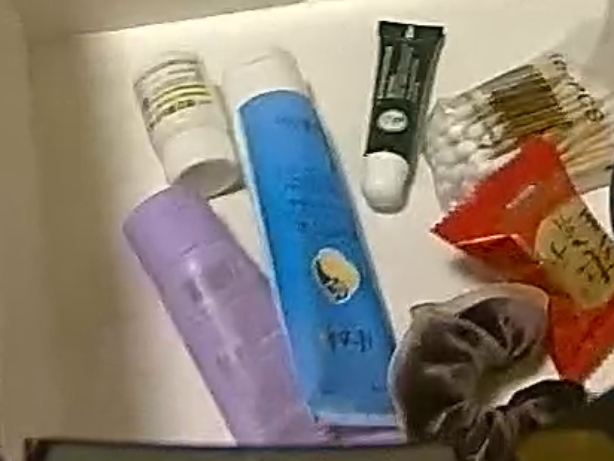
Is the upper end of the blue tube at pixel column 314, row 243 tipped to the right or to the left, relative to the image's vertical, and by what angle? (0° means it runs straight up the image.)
17° to the left

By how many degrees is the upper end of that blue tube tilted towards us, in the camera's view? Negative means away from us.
-23

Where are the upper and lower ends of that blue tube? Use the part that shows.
column 257, row 51 and column 372, row 434

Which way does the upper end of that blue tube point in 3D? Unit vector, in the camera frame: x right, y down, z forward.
(-0.26, -0.88, 0.39)

